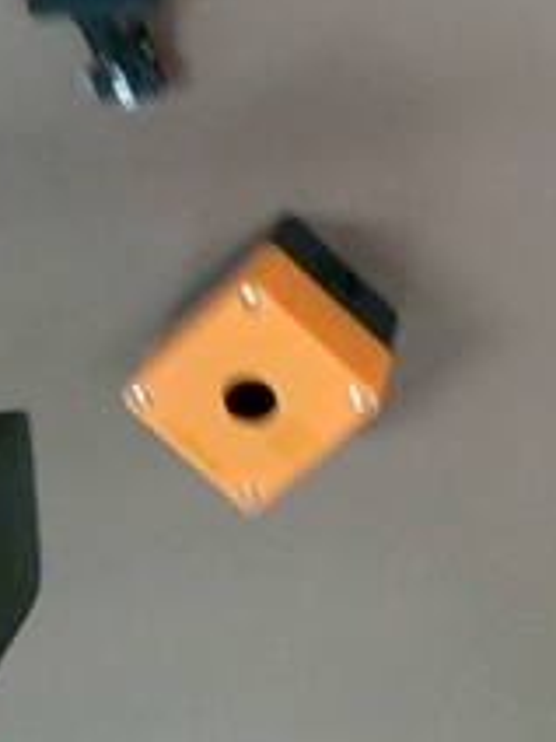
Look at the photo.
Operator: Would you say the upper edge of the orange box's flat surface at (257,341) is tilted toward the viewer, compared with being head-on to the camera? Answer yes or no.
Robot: Yes
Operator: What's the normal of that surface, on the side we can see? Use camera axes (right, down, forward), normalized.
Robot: x=-0.17, y=0.59, z=-0.79
